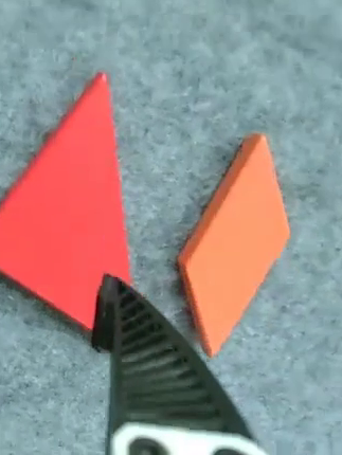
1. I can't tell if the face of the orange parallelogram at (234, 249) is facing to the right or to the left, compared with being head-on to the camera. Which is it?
to the right
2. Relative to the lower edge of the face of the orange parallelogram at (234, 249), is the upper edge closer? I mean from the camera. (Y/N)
Y
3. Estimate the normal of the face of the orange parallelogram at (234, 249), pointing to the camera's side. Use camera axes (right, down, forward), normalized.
x=0.41, y=0.21, z=-0.89
